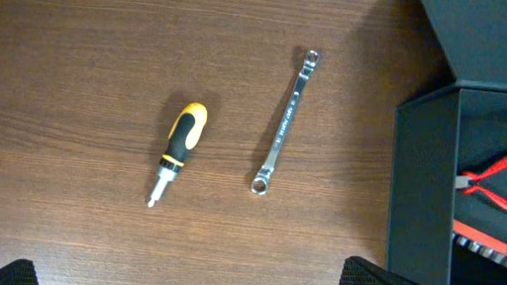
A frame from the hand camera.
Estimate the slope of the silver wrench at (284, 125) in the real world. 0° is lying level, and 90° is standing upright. 2 degrees
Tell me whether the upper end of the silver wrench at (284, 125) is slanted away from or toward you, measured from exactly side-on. Away
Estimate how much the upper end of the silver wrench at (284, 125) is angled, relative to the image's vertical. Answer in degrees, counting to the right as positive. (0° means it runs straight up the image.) 21
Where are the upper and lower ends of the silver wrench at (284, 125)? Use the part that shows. (313, 50) and (257, 194)
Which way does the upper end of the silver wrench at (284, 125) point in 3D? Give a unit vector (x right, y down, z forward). x=0.35, y=-0.91, z=0.21
